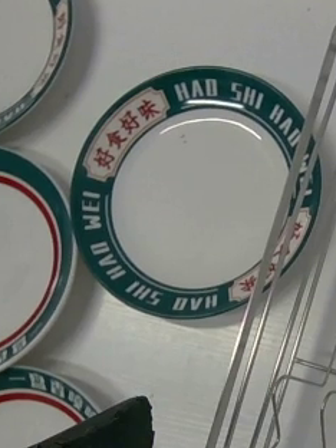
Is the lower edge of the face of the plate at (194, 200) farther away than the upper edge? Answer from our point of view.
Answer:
No.
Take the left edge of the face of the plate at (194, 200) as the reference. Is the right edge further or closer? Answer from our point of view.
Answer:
Closer.
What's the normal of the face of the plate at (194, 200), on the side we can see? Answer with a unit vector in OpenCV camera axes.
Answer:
x=-0.40, y=-0.29, z=-0.87
